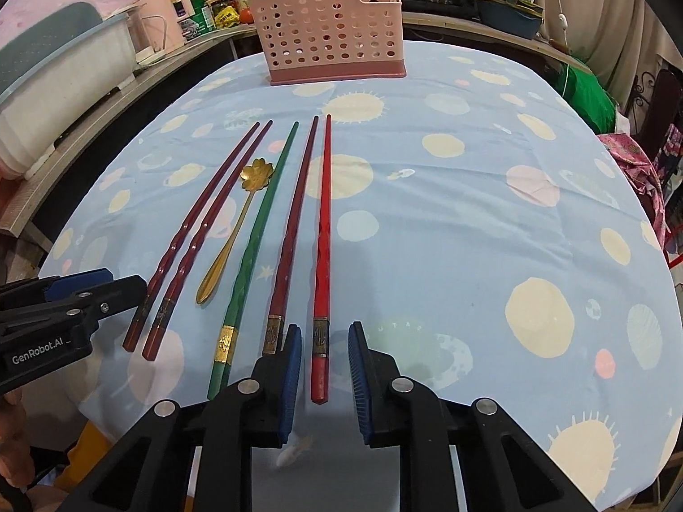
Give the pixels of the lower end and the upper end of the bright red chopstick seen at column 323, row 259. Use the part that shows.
column 318, row 404 and column 328, row 115

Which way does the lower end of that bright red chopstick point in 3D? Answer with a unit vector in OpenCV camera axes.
x=0.01, y=0.82, z=-0.57

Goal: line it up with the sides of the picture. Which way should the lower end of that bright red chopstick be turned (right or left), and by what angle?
Turn it right by 2 degrees

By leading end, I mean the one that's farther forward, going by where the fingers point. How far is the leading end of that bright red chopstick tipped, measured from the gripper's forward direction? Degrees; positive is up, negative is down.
42

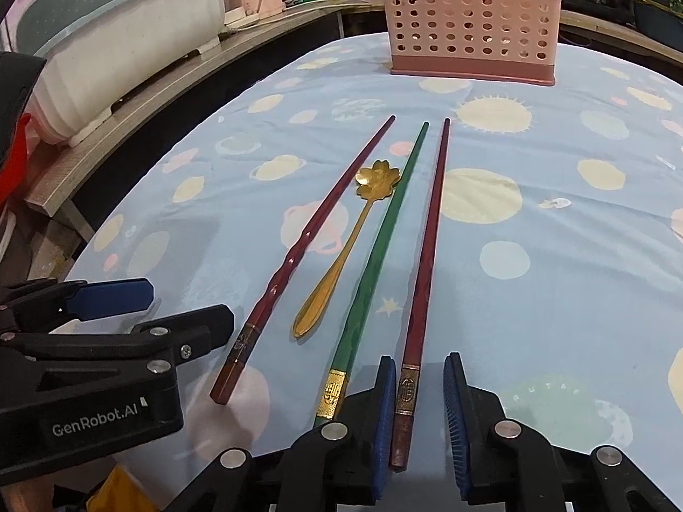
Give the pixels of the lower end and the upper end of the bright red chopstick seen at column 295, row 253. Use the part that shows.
column 216, row 402 and column 394, row 116

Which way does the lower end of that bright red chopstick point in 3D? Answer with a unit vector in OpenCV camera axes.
x=-0.41, y=0.74, z=-0.53

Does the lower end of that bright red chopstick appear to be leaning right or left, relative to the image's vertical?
Left

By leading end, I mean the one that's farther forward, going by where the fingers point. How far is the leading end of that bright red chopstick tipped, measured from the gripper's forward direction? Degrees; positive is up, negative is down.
41

